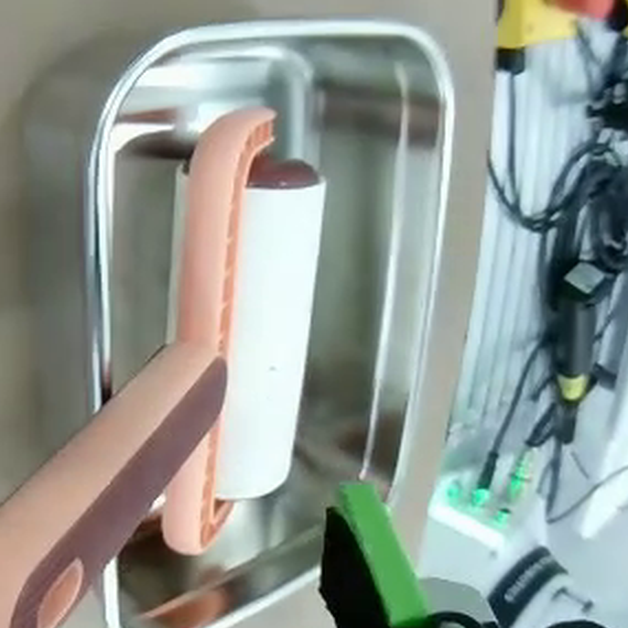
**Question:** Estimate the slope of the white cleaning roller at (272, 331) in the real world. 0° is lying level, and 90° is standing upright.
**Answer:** 1°

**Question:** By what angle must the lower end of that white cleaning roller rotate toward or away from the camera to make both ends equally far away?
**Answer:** turn it 25° toward the camera

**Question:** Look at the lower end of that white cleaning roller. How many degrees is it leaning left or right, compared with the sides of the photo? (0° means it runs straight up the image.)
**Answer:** 6° left

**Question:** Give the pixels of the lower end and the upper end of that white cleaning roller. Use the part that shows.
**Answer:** (252, 502) and (286, 158)

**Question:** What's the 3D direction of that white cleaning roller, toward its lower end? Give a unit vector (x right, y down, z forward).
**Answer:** x=-0.11, y=0.92, z=0.38

